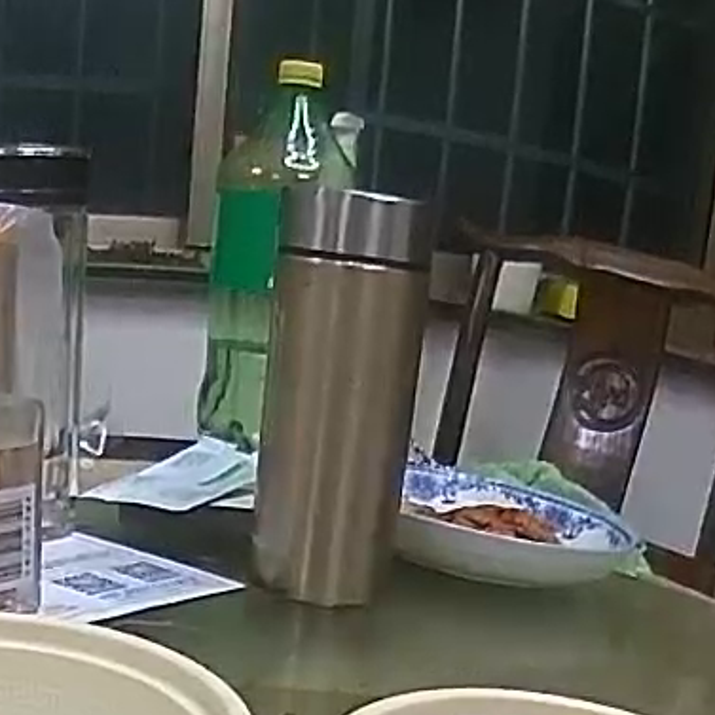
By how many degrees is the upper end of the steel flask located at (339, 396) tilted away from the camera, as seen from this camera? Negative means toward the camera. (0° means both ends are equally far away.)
-8
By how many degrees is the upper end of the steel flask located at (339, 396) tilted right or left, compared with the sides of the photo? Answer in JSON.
{"direction": "right", "degrees": 7}
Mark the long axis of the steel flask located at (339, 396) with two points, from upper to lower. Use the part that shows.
(363, 189) and (311, 606)
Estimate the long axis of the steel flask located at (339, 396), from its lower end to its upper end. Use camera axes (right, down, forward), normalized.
(0.14, -0.99, -0.10)
